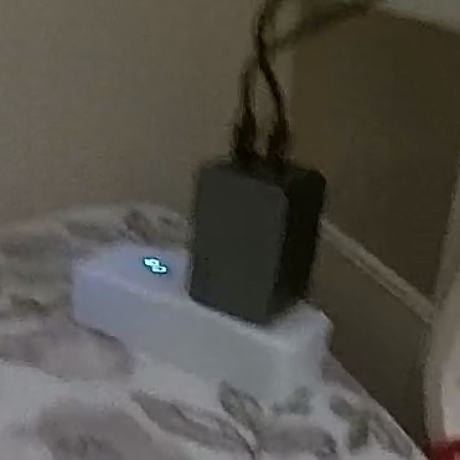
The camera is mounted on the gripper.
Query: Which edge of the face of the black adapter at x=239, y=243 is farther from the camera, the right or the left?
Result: The left edge.
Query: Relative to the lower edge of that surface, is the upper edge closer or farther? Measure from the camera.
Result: Closer.
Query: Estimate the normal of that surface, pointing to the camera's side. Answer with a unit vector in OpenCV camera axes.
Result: (-0.46, 0.26, -0.85)
